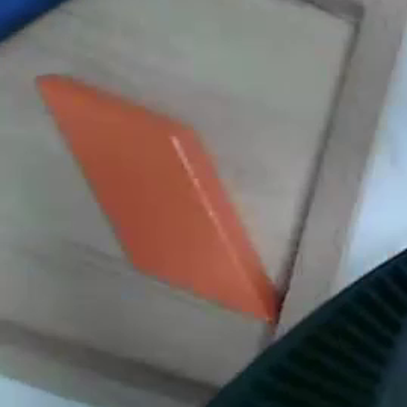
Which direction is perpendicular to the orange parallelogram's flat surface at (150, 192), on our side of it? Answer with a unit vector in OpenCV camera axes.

[-0.53, 0.29, -0.79]

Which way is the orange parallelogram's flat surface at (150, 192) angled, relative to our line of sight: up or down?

down

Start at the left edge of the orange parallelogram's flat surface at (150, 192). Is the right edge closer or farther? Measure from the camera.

closer

